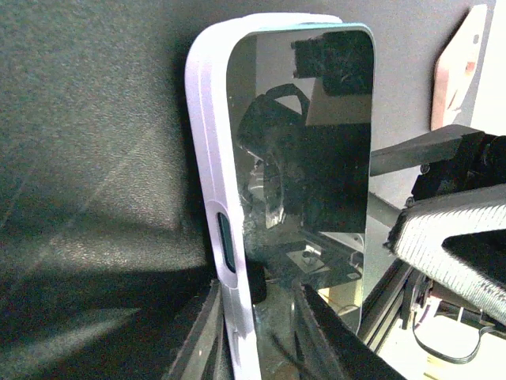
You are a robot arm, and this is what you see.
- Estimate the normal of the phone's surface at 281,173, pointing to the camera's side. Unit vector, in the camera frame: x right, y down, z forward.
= (0.63, 0.25, -0.74)
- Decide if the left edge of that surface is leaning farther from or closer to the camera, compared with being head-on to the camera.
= Closer
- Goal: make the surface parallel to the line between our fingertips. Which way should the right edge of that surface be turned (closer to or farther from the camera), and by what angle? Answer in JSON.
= {"turn": "closer", "degrees": 40}
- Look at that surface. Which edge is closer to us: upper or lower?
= The upper edge
